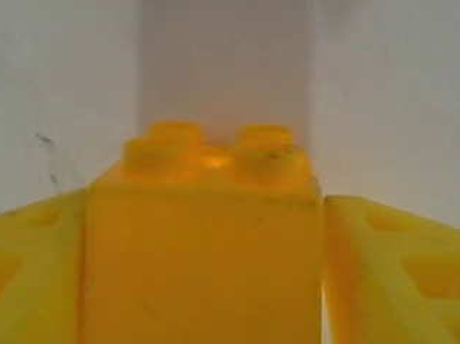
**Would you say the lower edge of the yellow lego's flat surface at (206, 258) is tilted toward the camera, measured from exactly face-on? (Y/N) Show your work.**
Normal (right, down, forward): (0.01, 0.21, -0.98)
Result: N

